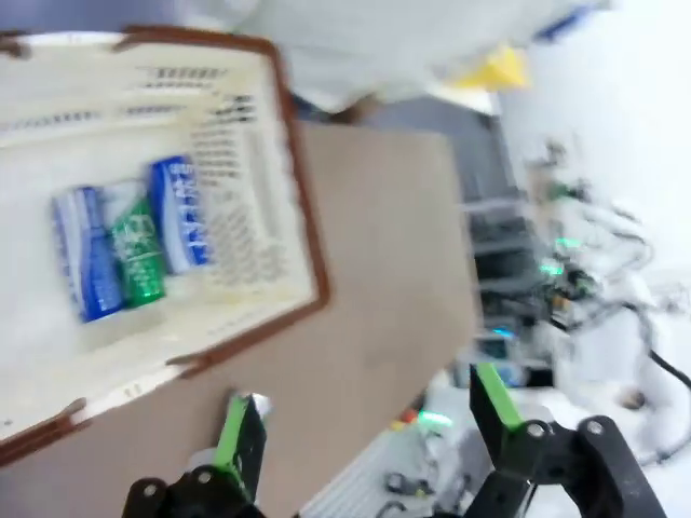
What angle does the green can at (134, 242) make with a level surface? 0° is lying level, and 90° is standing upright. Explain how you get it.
Ends: upper (120, 181); lower (150, 302)
Axis, lower to upper (right, down, forward): x=-0.24, y=-0.96, z=-0.11
Up: x=0.76, y=-0.10, z=-0.64
Result: 1°

